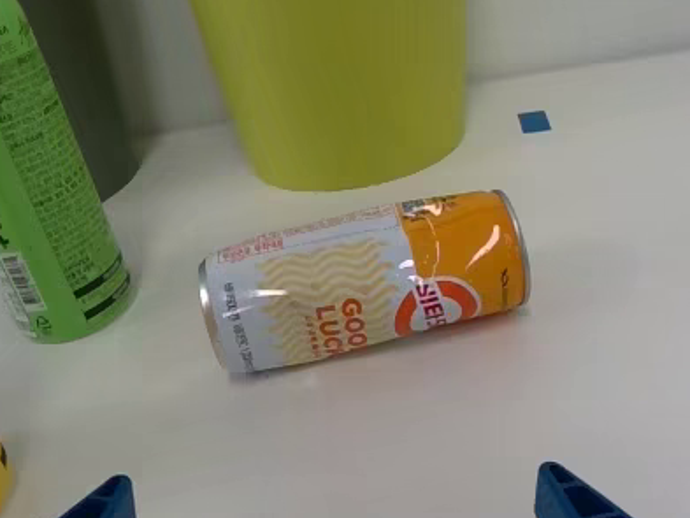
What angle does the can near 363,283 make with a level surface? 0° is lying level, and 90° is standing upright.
1 degree
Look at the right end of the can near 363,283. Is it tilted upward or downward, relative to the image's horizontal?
up
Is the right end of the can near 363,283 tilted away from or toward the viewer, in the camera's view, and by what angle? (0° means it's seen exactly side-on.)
away by 4 degrees
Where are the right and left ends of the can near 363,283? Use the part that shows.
524,247 and 204,318
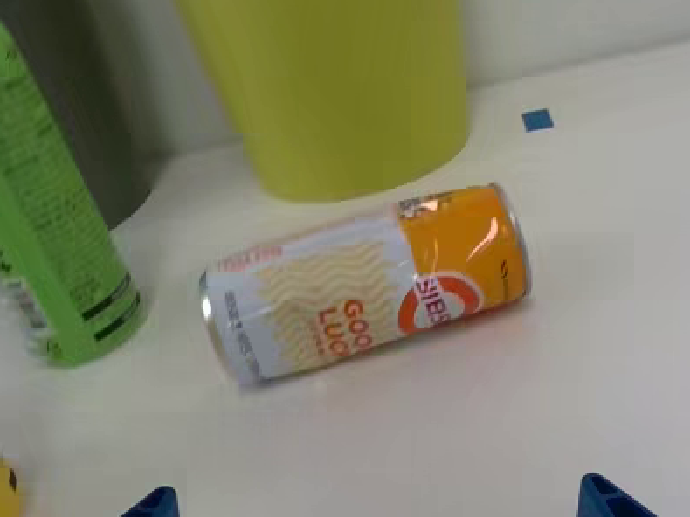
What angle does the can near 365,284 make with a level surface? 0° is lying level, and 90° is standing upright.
1 degree
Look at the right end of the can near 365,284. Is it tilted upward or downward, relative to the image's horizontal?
up
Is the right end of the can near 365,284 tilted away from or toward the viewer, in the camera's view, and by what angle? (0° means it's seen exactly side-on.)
away by 3 degrees
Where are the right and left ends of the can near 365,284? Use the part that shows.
520,232 and 210,336
